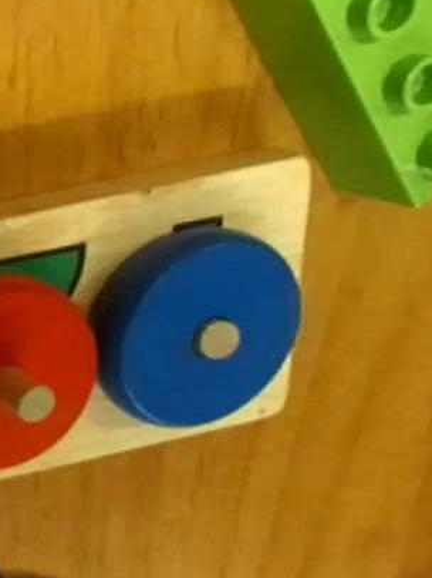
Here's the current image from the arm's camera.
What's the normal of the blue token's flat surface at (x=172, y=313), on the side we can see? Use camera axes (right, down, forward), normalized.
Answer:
[0.59, 0.28, -0.76]
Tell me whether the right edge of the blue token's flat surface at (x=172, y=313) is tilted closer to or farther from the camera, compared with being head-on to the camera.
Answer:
farther
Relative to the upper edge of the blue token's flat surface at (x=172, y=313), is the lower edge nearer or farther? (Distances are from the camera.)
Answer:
farther
